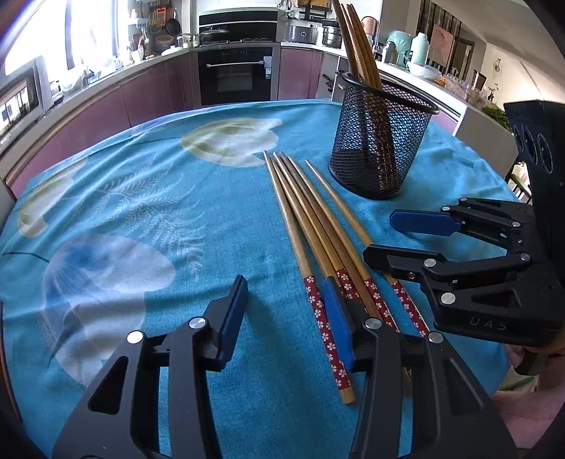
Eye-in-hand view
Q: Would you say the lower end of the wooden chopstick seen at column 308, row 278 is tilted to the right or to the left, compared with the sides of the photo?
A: right
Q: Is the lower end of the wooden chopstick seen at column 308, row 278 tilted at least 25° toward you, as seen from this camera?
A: yes
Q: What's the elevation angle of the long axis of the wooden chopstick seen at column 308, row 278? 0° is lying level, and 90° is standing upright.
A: 0°
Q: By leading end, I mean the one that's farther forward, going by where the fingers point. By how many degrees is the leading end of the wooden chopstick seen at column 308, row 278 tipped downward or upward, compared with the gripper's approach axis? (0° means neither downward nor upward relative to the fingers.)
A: up by 36°
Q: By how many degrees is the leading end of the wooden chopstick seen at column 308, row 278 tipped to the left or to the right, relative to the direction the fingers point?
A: left by 17°
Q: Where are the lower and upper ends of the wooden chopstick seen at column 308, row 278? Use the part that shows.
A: column 349, row 403 and column 265, row 151
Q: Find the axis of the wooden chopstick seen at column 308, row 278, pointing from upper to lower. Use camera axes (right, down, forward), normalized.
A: x=0.23, y=0.76, z=-0.60
